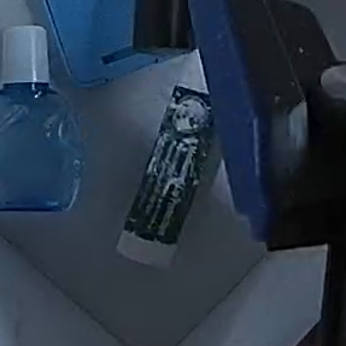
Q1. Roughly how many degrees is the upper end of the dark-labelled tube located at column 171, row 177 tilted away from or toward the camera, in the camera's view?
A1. 7° toward the camera

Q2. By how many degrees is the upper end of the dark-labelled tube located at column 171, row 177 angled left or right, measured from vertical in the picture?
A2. 20° right

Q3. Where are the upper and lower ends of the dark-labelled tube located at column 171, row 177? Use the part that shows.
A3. column 201, row 89 and column 139, row 262

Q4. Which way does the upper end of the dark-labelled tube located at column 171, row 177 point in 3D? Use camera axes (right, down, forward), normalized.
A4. [0.30, -0.95, -0.12]

